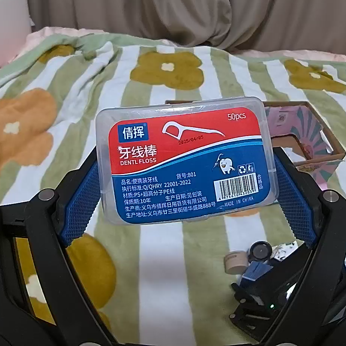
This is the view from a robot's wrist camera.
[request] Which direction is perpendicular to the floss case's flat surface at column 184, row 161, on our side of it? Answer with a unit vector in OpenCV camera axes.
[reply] (0.02, 0.02, -1.00)
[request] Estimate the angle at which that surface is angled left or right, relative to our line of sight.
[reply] right by 4 degrees
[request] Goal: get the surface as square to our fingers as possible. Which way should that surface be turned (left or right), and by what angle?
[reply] turn it left by 6 degrees
